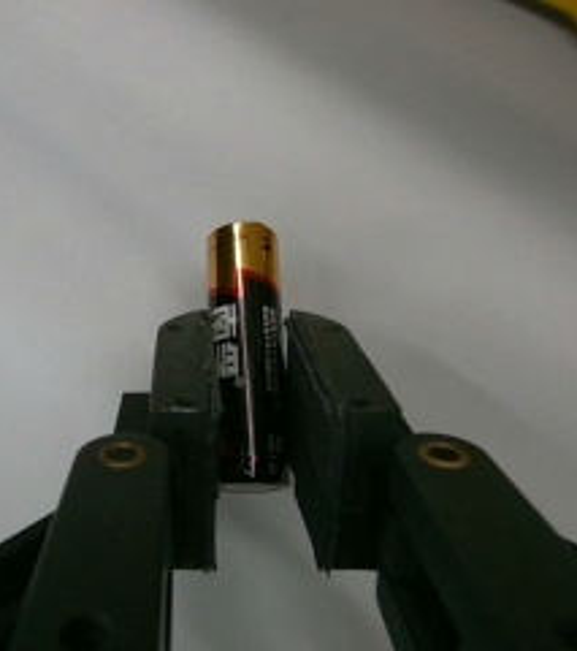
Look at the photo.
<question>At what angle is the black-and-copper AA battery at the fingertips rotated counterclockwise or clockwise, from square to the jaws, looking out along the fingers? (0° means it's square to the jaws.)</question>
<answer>CCW by 1 degree</answer>
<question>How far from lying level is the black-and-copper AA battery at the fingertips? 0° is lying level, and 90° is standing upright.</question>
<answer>10 degrees</answer>
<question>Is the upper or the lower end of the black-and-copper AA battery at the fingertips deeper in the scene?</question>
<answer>upper</answer>
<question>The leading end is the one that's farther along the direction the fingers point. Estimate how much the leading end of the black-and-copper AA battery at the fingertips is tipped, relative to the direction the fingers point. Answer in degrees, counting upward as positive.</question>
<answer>57</answer>
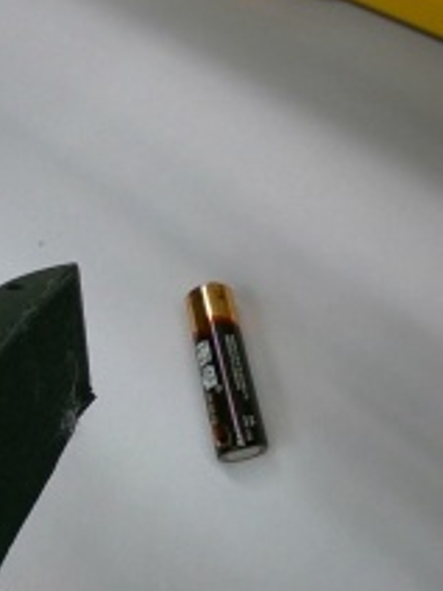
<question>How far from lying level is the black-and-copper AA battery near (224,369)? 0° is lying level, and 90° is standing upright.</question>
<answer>3 degrees</answer>
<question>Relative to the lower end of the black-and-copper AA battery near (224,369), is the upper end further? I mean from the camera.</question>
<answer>yes</answer>
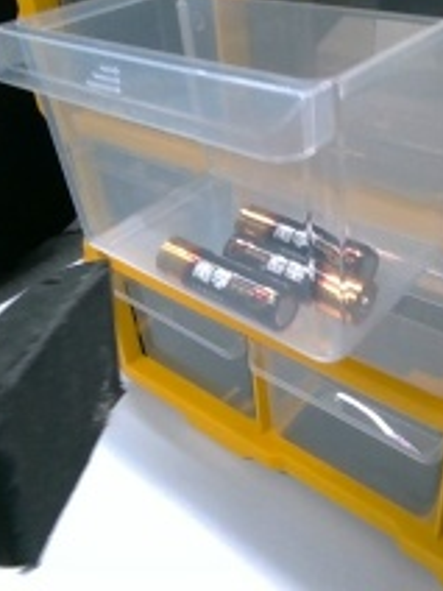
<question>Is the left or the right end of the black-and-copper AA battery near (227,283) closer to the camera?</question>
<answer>right</answer>
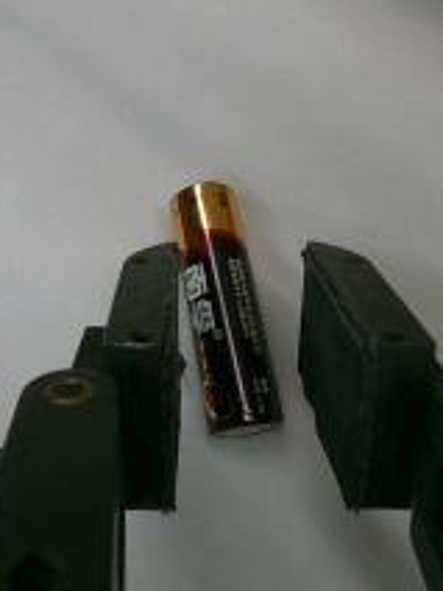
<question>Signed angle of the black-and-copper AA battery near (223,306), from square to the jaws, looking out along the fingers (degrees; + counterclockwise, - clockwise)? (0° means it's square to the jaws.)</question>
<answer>11</answer>
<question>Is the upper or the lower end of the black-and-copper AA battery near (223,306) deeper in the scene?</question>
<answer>upper</answer>
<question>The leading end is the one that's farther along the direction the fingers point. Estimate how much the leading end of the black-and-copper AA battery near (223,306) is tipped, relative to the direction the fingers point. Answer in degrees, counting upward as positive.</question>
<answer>50</answer>
